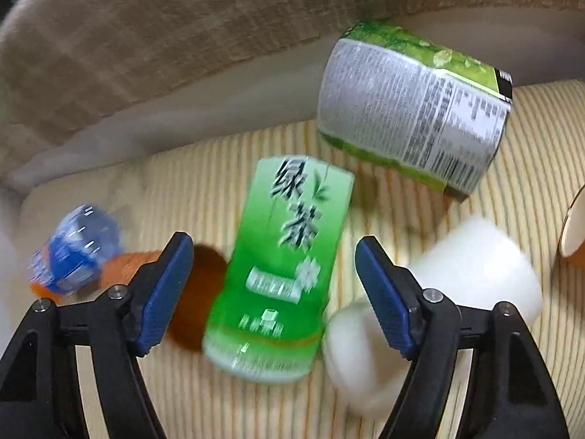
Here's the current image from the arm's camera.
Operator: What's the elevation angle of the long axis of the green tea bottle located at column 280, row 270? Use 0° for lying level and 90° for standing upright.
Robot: 1 degree.
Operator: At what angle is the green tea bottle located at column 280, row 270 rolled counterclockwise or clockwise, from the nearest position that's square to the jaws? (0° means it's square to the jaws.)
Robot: 17 degrees clockwise.
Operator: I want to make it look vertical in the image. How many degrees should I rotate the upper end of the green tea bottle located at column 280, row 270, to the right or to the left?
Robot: Turn it 14 degrees to the left.
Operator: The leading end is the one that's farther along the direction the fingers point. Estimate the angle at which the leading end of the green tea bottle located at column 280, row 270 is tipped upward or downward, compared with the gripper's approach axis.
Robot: 53 degrees upward.
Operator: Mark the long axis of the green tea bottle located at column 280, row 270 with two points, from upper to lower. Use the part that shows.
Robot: column 307, row 156 and column 250, row 381
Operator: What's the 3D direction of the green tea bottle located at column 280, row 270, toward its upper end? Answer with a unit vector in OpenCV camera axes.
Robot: x=0.22, y=-0.96, z=0.18
